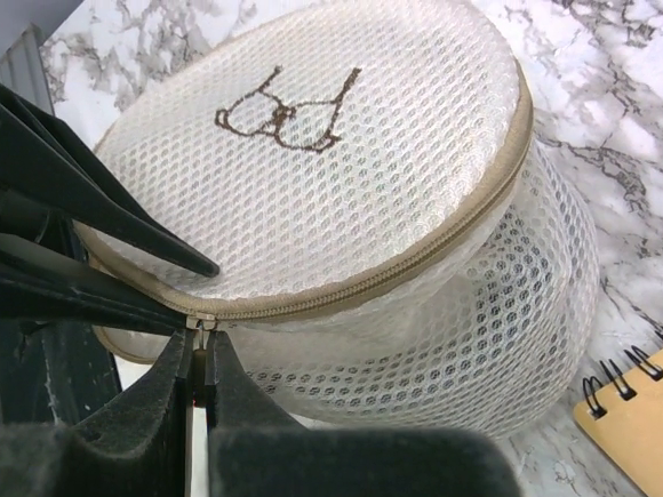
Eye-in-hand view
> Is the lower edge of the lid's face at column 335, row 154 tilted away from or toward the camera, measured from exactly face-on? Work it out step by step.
Normal (right, down, forward): (-0.19, -0.50, -0.84)
Result: Toward.
